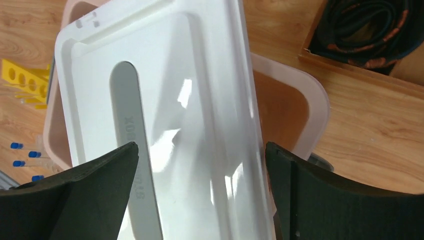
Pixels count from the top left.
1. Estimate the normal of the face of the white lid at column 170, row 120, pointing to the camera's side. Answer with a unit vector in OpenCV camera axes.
[-0.48, 0.11, -0.87]
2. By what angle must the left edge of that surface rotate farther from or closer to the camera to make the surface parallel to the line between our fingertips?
turn it 29 degrees closer to the camera
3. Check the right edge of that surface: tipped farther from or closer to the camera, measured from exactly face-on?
closer
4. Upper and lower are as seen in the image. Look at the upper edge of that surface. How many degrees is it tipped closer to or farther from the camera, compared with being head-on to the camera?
8 degrees closer
